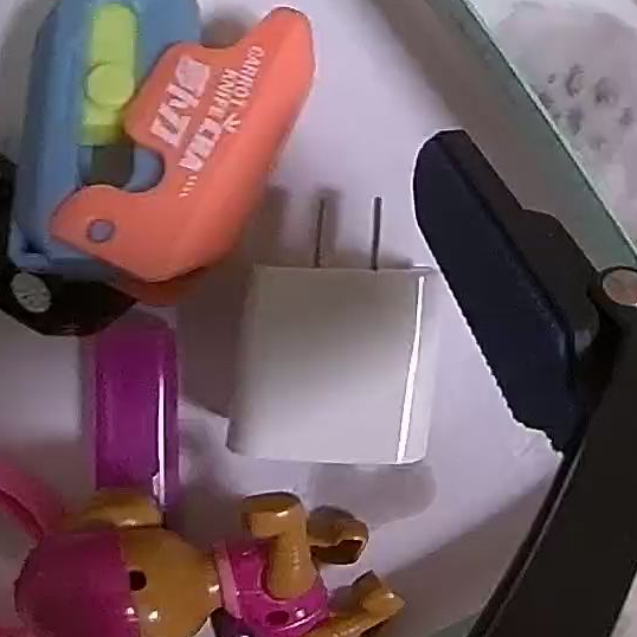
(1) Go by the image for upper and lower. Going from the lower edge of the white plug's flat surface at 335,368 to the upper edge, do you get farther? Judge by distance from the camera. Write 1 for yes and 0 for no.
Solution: 0
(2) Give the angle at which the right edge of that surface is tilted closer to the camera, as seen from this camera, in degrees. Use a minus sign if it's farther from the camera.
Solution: -2
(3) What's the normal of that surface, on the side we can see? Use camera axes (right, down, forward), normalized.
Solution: [0.02, 0.10, -0.99]
